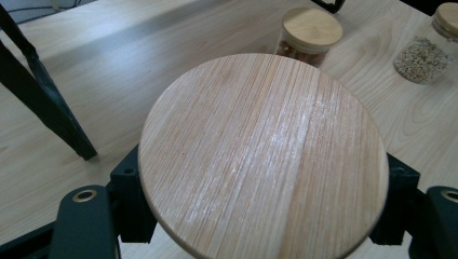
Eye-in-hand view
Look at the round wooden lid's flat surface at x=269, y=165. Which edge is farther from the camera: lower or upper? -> The upper edge
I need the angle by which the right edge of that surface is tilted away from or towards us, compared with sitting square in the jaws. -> 0°
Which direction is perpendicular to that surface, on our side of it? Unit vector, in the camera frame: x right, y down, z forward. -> [0.01, -0.55, -0.83]
